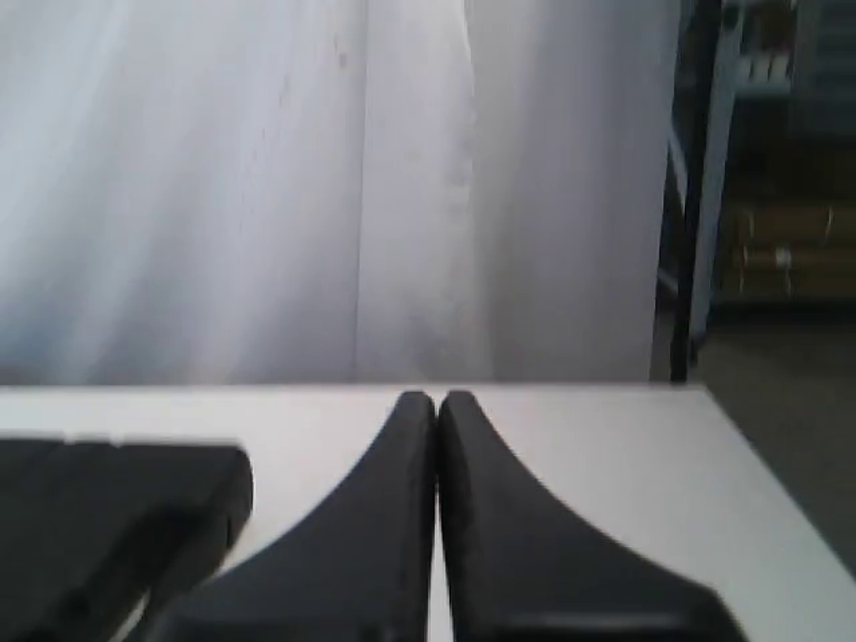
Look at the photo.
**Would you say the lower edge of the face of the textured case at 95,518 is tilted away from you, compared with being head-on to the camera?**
No.

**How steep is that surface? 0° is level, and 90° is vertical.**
1 degree.

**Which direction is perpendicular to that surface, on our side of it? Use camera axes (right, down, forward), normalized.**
x=0.00, y=-0.94, z=-0.35

